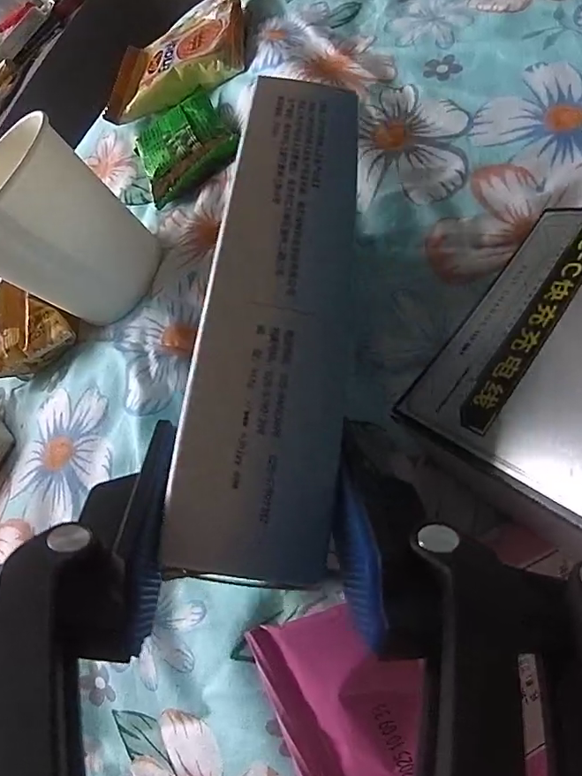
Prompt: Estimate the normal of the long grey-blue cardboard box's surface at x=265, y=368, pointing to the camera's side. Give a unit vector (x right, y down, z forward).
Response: x=0.17, y=-0.28, z=-0.94

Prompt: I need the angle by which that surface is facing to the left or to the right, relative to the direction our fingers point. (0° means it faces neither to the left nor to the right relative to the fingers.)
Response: 6 degrees to the right

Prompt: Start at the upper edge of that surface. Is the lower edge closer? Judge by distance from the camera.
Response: yes

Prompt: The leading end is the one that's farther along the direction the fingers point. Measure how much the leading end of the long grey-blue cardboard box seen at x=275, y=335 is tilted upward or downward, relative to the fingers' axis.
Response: 49 degrees upward

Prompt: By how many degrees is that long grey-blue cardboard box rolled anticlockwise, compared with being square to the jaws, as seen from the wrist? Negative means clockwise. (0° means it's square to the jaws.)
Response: -12

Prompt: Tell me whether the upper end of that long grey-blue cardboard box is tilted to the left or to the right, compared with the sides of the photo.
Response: to the right

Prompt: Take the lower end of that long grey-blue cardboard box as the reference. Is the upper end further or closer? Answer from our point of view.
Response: further

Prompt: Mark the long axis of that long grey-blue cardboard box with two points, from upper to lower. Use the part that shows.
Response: x=308, y=81 and x=236, y=588

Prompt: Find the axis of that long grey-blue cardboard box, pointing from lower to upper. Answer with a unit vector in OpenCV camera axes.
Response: x=0.12, y=-0.95, z=0.30

